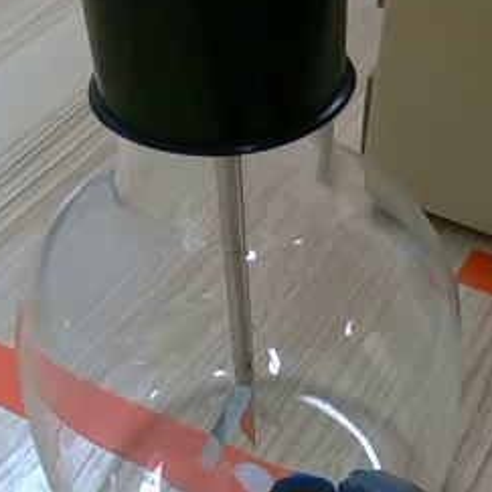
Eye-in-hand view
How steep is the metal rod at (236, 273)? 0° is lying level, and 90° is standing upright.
70°
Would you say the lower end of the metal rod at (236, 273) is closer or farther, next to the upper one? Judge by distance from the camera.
farther
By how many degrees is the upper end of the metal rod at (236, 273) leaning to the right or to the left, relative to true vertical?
1° left
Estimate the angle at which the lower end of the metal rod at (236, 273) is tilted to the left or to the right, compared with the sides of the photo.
4° right
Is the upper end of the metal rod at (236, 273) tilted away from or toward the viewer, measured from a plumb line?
away
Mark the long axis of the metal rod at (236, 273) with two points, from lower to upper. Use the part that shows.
(244, 384) and (227, 156)
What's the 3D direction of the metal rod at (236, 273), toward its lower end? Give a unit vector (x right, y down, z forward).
x=0.06, y=0.95, z=0.31
